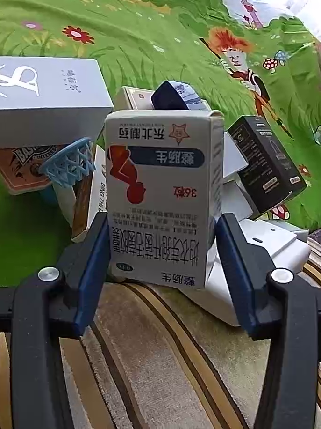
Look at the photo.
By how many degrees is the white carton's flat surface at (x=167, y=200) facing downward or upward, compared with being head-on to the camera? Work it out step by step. Normal (right, down, forward): (-0.23, 0.34, -0.91)
Result: down by 18°
